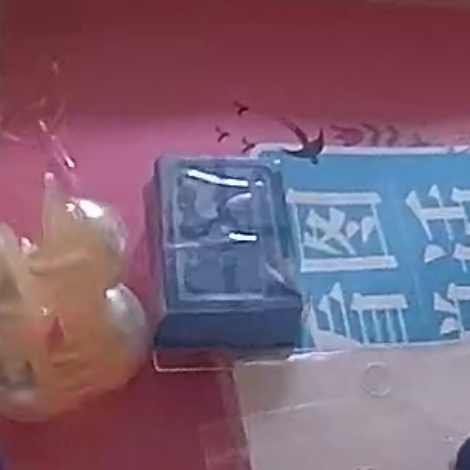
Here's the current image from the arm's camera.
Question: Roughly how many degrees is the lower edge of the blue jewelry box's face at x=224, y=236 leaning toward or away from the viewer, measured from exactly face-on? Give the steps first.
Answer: Normal (right, down, forward): [0.09, -0.61, -0.78]
Result: toward the viewer by 38 degrees

